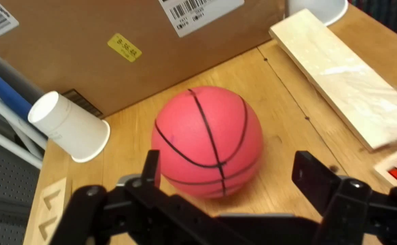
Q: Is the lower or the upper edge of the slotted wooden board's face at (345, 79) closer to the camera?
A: lower
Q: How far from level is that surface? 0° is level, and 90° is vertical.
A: 6 degrees
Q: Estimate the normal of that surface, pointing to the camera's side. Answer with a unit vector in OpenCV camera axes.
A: (-0.37, -0.47, -0.80)
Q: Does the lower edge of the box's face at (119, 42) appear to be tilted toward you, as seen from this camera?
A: no
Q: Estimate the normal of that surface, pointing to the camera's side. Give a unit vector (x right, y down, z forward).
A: (0.18, 0.77, -0.62)
